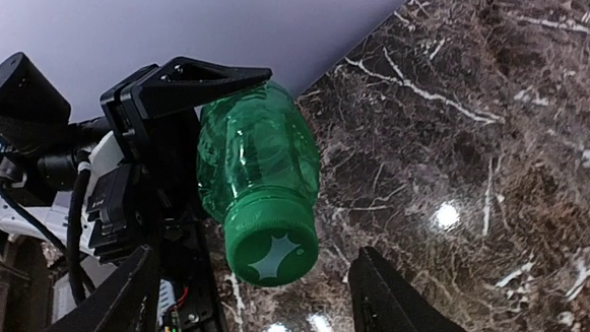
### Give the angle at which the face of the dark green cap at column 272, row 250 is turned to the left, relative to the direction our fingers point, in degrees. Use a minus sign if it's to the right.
-2

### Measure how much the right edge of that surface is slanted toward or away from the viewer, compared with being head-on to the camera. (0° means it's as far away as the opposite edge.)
5° away

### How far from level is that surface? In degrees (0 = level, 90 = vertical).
67°

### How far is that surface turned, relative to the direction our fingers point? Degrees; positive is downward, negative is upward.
-14

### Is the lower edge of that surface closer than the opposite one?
no

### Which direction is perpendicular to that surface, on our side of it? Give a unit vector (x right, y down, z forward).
x=0.14, y=0.41, z=-0.90

